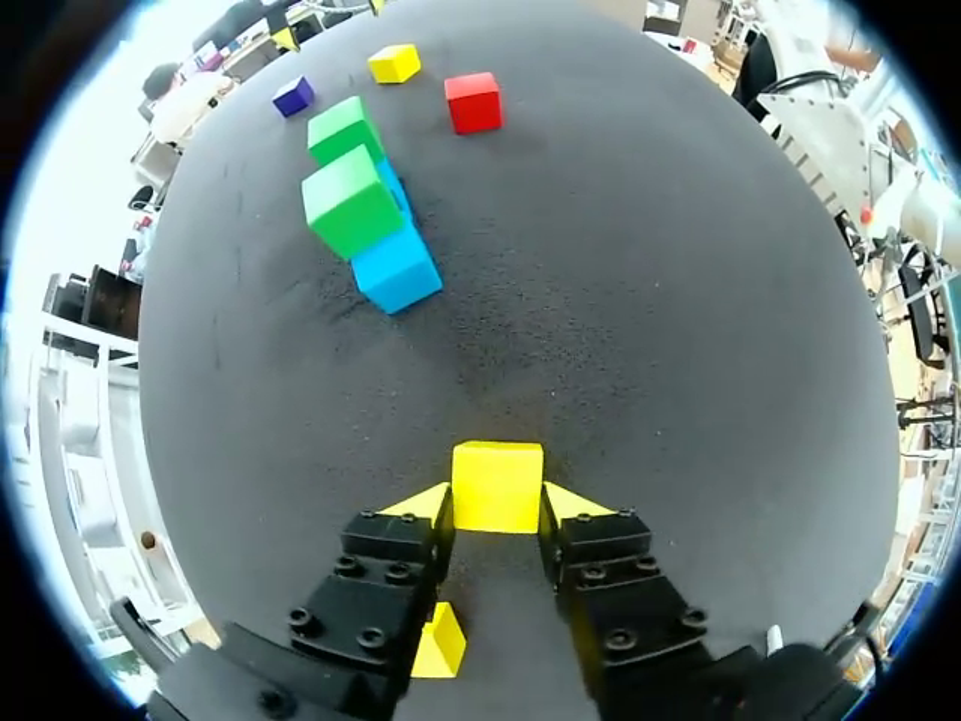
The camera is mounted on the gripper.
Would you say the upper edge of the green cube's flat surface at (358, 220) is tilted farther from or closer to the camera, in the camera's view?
Closer.
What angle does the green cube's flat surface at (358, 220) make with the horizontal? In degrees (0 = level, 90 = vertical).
83 degrees.
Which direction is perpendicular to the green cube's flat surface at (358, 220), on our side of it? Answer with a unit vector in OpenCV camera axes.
[0.42, 0.85, -0.33]
